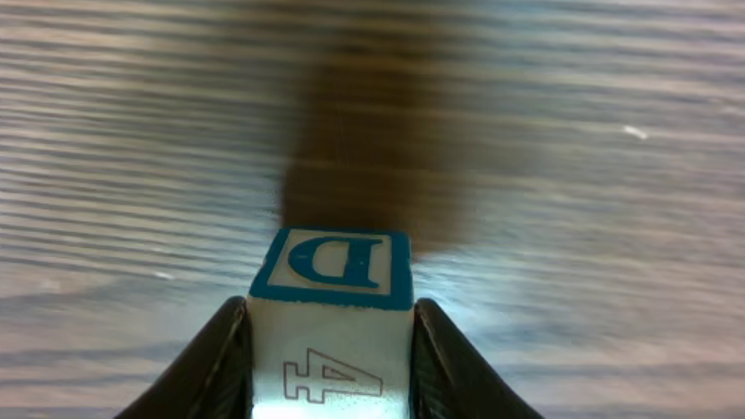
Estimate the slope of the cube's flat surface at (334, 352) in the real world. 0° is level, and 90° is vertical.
8 deg.
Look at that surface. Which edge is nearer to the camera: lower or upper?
Upper.
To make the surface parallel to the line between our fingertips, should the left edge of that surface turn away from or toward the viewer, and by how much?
Turn it 7 deg toward the viewer.
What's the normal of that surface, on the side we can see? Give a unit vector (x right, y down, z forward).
(-0.04, 0.27, -0.96)
